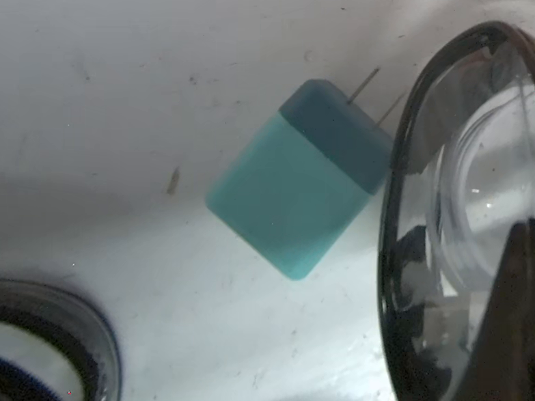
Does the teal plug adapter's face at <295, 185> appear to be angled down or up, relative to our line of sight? down
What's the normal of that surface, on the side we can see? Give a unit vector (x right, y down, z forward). (-0.27, 0.21, -0.94)
